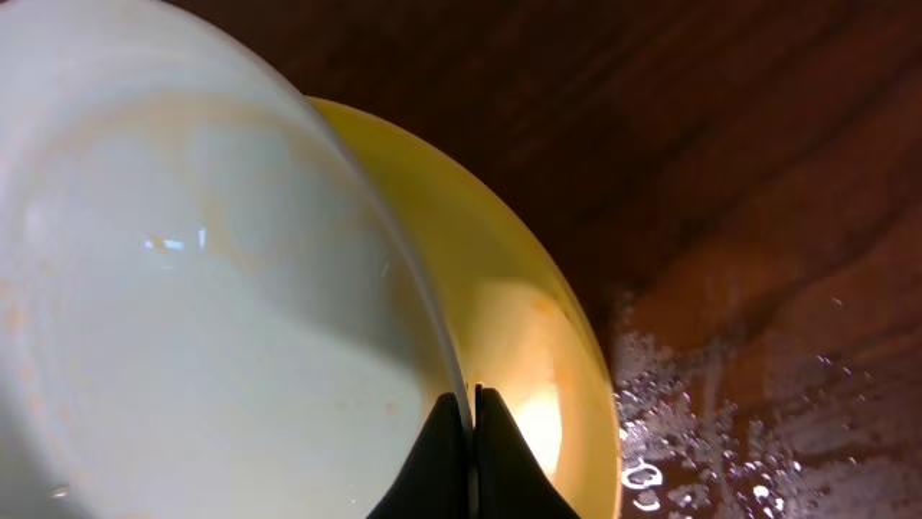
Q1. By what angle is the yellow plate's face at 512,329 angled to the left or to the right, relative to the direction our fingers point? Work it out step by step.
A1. Normal (right, down, forward): (-0.18, 0.19, -0.97)
Fingers: (0.00, -0.42, 0.91)
Result: Left by 11 degrees.

